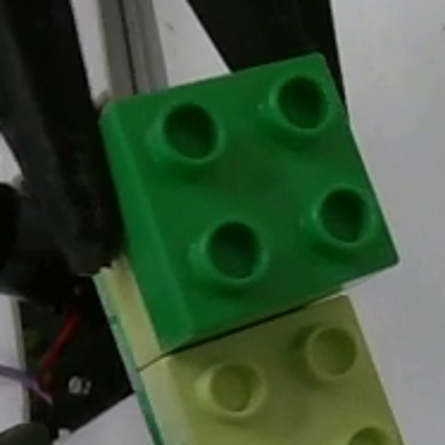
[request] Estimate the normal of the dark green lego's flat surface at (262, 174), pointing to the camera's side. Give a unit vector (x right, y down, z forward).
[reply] (0.20, -0.26, -0.94)
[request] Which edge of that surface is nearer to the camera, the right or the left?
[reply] Left.
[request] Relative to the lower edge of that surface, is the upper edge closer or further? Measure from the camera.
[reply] Further.
